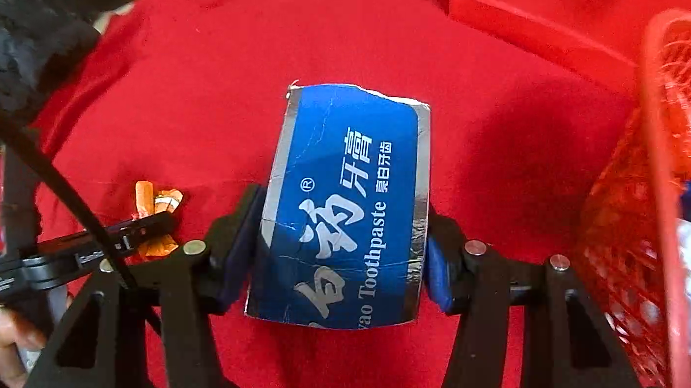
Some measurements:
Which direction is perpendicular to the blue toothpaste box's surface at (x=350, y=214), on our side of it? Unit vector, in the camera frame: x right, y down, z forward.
[-0.04, -0.22, -0.98]
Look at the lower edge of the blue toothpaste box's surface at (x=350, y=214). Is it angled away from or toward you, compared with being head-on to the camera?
toward
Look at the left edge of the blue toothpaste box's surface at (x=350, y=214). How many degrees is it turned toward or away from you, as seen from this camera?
1 degree away
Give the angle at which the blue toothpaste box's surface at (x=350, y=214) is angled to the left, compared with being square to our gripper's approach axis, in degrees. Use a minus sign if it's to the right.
7
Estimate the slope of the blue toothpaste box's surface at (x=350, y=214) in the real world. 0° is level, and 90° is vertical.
18 degrees
